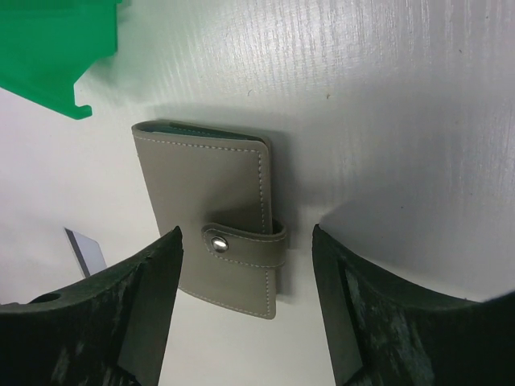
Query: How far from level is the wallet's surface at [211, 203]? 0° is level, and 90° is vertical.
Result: 3°
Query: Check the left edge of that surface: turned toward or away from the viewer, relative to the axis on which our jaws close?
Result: Away from the viewer
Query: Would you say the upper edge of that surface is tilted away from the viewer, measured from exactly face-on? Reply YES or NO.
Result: NO
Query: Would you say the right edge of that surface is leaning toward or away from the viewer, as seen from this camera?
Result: Toward the viewer
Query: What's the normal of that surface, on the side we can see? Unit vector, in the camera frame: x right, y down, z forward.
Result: x=-0.45, y=0.44, z=-0.78
